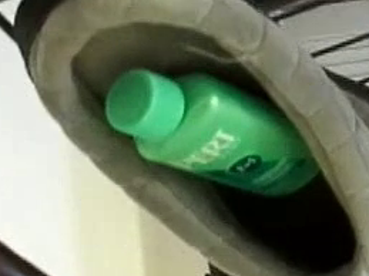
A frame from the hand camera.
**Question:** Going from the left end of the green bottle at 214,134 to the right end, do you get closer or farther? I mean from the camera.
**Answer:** farther

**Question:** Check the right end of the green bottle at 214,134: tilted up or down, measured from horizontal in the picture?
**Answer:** down

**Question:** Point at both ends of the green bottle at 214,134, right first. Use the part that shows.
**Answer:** 316,178 and 109,89

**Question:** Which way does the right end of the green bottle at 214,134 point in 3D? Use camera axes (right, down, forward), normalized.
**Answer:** (0.69, 0.29, 0.66)

